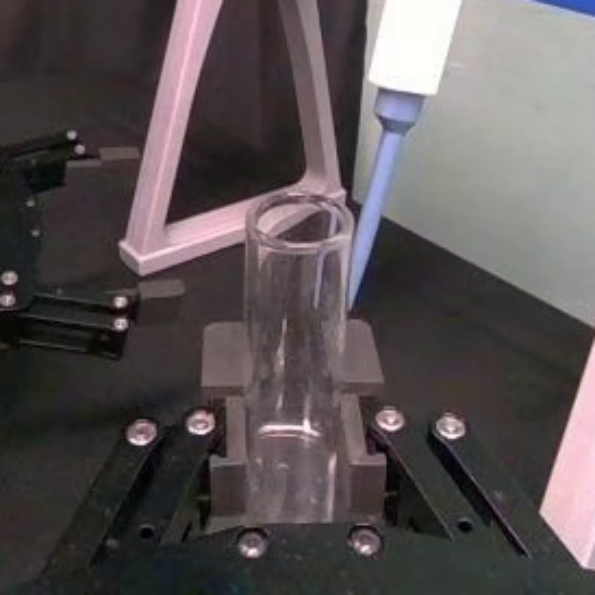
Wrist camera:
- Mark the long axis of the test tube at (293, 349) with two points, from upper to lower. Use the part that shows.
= (295, 192) and (291, 524)
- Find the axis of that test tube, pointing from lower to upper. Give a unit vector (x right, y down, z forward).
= [0.02, -0.90, -0.45]
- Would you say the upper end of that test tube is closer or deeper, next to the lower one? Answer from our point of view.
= Closer
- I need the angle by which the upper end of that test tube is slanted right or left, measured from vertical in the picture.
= Right by 1 degree
